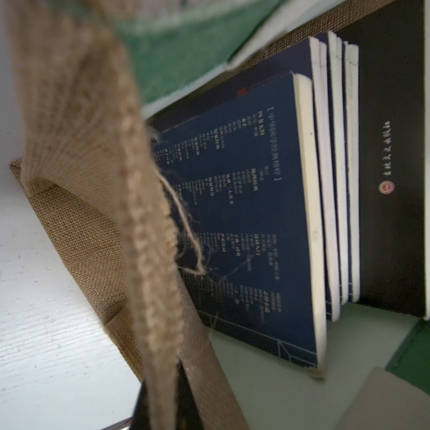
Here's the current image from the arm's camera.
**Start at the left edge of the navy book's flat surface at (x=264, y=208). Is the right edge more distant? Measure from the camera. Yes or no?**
no

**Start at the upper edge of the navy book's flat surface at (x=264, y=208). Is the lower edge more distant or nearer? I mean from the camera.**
more distant

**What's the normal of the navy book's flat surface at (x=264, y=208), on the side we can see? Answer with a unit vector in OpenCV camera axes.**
[-0.60, 0.24, -0.76]

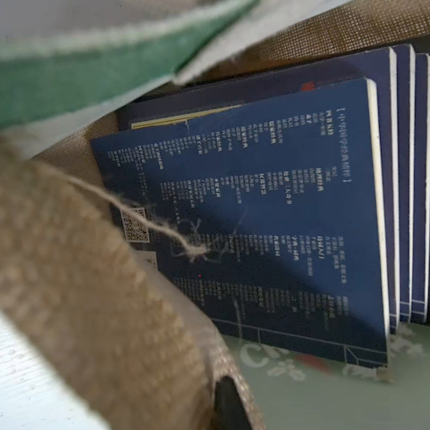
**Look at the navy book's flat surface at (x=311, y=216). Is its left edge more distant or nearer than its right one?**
more distant

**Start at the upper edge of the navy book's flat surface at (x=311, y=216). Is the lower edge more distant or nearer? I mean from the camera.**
more distant

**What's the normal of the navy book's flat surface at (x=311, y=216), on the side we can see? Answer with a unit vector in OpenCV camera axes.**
[-0.49, 0.35, -0.80]

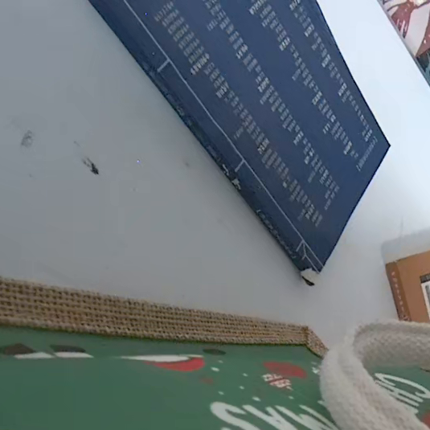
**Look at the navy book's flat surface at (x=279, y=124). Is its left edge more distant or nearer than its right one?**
nearer

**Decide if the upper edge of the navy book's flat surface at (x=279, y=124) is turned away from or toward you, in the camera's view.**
away from me

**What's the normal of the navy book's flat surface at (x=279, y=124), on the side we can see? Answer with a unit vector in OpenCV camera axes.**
[0.56, -0.29, -0.77]

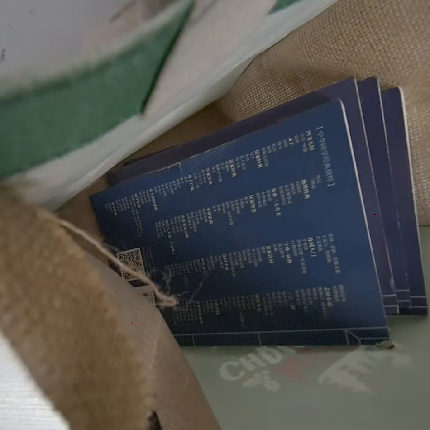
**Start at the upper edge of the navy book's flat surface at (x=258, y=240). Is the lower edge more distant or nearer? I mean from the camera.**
more distant

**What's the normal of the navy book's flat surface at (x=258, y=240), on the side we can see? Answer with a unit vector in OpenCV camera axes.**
[-0.20, 0.16, -0.97]

